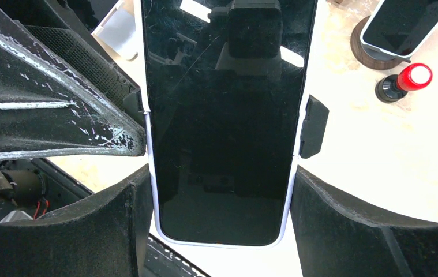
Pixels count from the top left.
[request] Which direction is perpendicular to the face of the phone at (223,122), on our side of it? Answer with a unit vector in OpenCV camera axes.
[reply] (-0.06, 0.37, -0.93)
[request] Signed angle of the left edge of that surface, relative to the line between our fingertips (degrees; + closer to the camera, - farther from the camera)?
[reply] -2
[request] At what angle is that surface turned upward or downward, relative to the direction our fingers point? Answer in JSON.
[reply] {"direction": "up", "degrees": 29}
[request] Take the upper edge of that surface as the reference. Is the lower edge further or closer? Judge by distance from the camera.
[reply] further
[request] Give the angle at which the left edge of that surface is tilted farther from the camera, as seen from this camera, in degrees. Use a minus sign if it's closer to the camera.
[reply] 3
